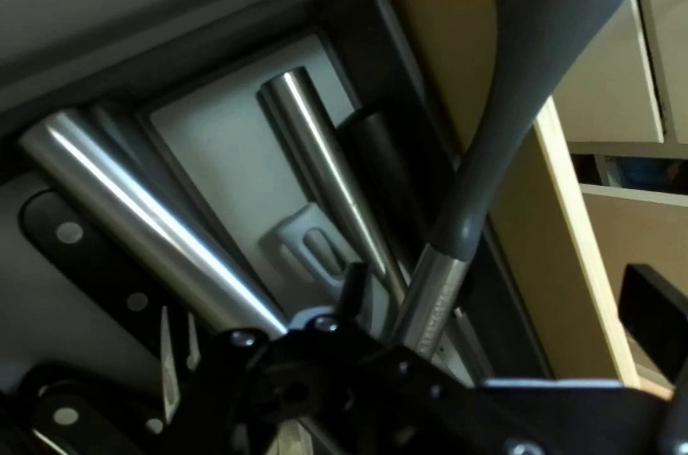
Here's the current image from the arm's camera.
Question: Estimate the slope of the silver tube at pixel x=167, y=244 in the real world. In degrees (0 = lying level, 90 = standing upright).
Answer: 10°.

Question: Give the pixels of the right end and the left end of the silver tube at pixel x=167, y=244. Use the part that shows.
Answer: x=276, y=342 and x=34, y=125

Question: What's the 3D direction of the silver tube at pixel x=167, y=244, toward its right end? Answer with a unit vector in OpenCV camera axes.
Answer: [0.65, 0.72, 0.24]

